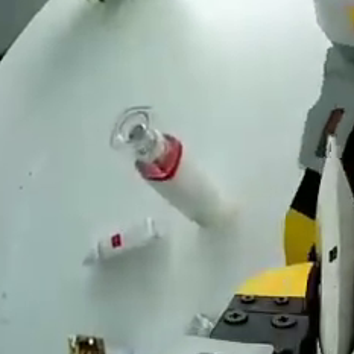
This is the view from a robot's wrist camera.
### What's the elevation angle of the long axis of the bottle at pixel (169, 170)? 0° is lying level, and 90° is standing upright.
83°

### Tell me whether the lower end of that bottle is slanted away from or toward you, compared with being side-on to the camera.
away from me

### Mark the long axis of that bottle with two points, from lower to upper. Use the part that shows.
(223, 220) and (120, 116)

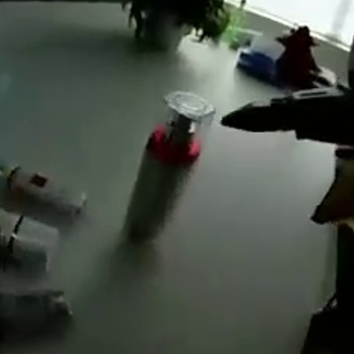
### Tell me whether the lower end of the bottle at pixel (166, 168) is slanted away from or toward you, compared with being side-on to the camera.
away from me

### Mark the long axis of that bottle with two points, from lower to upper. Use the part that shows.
(137, 241) and (194, 94)

